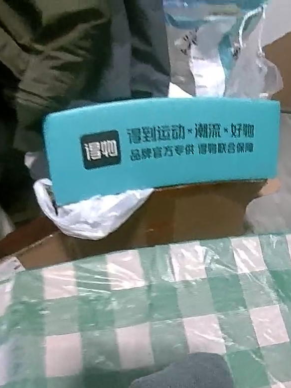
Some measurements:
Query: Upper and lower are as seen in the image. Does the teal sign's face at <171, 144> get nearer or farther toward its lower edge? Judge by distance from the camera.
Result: Farther
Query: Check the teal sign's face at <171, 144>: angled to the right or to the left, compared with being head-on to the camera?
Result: Right
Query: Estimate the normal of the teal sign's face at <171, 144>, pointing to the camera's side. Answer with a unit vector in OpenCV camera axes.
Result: (0.19, 0.30, -0.94)
